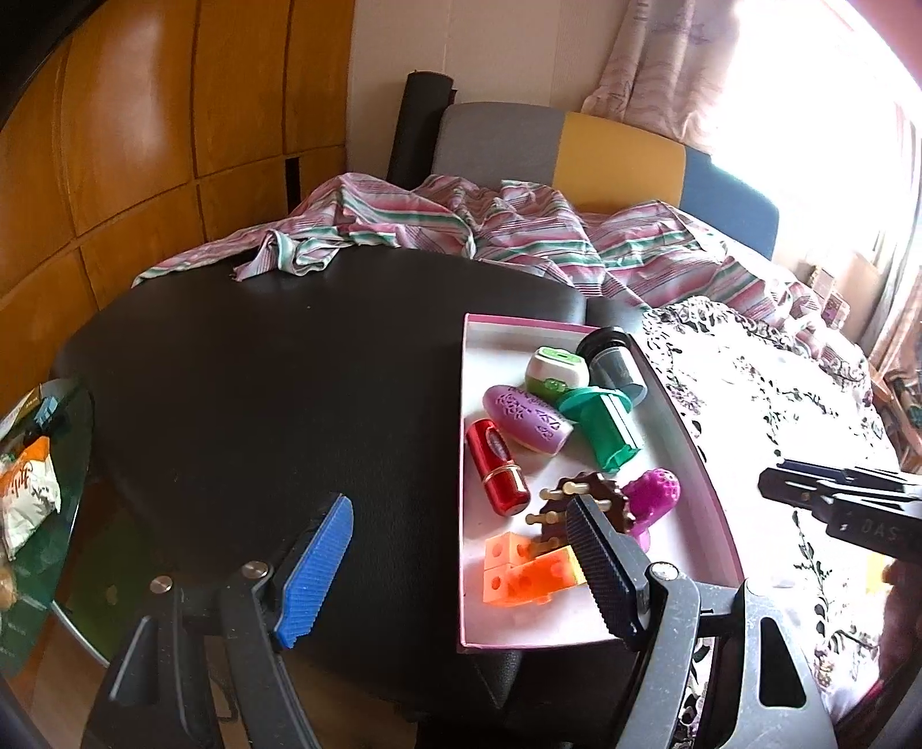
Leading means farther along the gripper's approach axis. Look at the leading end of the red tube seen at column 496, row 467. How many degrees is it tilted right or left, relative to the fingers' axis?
19 deg left.
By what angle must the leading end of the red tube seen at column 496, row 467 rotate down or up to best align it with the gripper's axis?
Turn it 32 deg down.
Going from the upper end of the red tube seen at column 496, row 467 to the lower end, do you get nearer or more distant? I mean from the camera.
Nearer.
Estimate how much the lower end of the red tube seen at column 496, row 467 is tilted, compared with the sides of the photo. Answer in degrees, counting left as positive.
-23
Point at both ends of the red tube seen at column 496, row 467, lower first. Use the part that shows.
column 516, row 513 and column 476, row 420
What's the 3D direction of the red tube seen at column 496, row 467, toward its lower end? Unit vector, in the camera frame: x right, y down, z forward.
[0.29, 0.65, -0.70]
